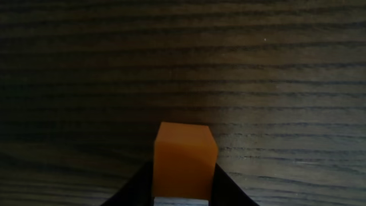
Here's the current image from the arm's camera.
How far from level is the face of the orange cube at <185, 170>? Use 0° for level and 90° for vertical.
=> 2°
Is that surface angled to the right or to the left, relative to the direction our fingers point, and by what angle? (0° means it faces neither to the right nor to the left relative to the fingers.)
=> to the right by 5°
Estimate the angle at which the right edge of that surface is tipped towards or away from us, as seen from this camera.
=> away from us by 4°
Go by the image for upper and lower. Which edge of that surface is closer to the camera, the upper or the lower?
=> the upper edge
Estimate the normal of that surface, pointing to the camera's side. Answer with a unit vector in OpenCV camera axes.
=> x=0.05, y=0.16, z=-0.99
